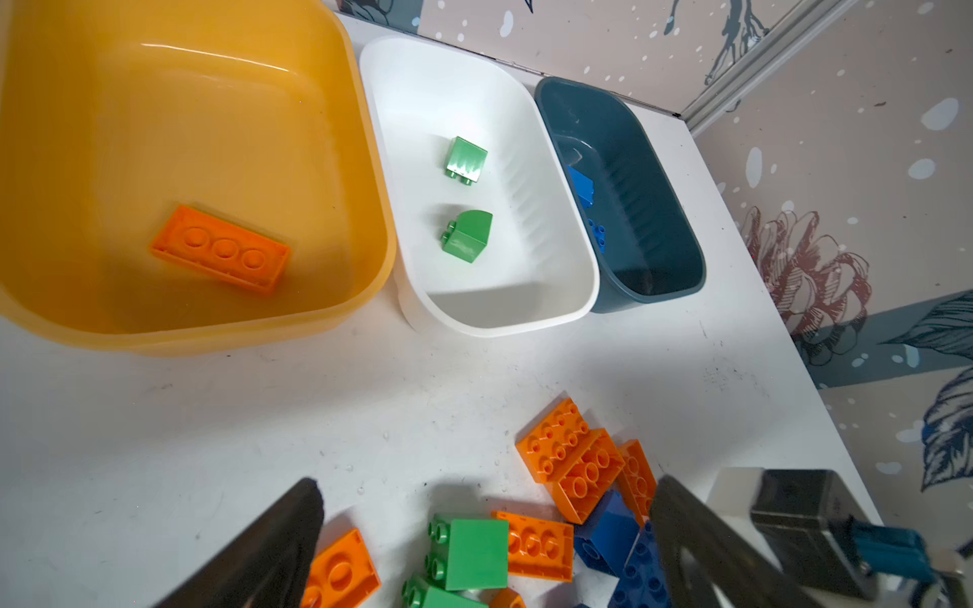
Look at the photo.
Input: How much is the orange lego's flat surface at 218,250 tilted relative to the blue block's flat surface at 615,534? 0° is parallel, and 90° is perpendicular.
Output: 6°
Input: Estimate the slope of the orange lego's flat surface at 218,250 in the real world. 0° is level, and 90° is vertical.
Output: 4°
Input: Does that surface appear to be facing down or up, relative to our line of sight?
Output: Up
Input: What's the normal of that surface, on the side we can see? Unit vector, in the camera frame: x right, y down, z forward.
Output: (0.45, -0.27, -0.85)
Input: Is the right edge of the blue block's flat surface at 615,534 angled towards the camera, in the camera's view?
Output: No
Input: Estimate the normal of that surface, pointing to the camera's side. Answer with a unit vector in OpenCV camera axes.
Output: (0.44, -0.37, -0.82)
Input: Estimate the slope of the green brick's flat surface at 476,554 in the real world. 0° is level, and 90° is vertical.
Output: 1°
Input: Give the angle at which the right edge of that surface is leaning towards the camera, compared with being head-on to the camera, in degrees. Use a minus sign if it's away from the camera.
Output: -25
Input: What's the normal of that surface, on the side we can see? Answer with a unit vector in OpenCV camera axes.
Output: (0.44, -0.36, -0.83)
